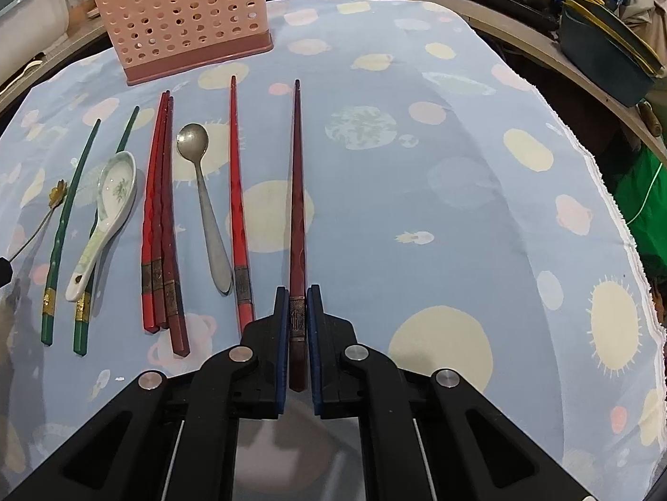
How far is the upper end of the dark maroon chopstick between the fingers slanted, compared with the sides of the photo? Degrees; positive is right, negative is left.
0
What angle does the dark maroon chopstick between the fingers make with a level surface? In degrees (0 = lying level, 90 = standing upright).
5°.
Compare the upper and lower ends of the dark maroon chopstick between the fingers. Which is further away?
Upper.
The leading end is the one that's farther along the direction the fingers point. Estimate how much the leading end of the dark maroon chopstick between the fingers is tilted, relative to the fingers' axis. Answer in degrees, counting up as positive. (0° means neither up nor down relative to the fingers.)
38
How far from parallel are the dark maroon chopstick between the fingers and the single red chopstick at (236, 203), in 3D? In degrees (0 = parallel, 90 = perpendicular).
10°.
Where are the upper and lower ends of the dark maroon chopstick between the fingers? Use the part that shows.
(296, 79) and (299, 391)
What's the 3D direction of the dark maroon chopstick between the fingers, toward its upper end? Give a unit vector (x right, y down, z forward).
[-0.08, -0.84, 0.53]
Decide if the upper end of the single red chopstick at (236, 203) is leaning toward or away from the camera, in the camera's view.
Away.
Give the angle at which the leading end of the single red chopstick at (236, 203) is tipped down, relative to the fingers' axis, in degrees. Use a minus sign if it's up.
-42
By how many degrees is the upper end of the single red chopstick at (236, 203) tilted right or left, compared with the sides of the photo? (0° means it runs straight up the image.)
Left by 3°.
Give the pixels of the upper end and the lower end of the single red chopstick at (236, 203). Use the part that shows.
(233, 75) and (247, 331)
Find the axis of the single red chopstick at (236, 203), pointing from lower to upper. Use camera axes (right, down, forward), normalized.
[-0.23, -0.86, 0.45]
